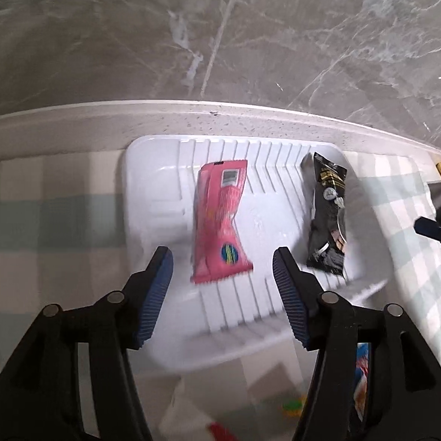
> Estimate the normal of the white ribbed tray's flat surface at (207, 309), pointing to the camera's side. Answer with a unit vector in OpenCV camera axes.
x=0.30, y=-0.37, z=-0.88
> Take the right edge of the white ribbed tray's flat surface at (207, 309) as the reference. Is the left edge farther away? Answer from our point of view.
nope
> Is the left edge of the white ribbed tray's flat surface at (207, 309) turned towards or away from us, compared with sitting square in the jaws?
towards
